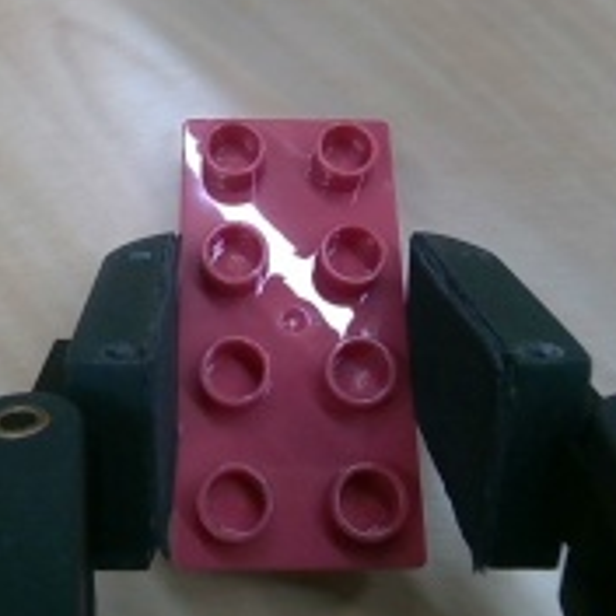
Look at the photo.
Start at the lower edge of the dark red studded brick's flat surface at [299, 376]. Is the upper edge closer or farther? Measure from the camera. farther
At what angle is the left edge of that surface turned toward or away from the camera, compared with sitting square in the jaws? 0°
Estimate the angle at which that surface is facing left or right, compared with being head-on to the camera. 6° right
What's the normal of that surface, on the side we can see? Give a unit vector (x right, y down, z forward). (0.11, -0.32, -0.94)
